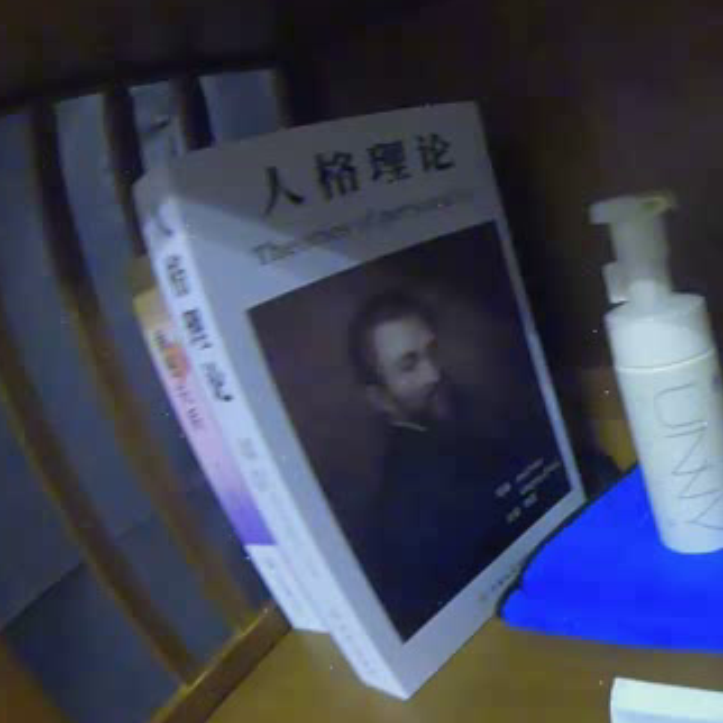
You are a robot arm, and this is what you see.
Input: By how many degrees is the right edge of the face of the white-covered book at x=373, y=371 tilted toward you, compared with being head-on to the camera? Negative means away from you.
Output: -37
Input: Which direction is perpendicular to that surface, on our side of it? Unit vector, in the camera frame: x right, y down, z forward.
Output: x=0.59, y=-0.07, z=-0.80
